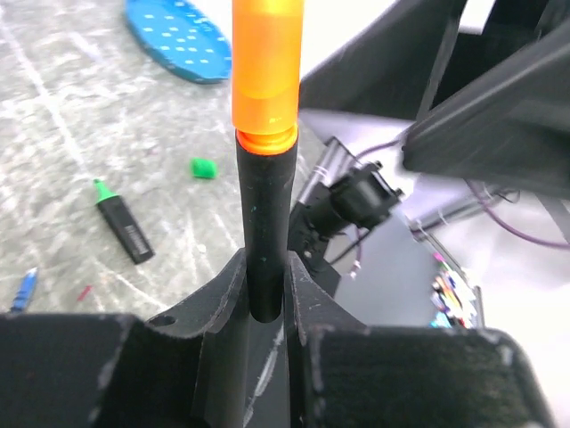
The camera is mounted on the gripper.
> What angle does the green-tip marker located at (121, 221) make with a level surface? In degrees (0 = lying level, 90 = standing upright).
2 degrees
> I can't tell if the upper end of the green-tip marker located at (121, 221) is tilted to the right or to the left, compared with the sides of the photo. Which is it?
To the left
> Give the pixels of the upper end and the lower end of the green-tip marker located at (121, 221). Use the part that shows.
(94, 180) and (146, 260)
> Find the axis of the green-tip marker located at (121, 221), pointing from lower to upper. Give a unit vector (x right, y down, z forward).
x=-0.56, y=-0.83, z=0.02
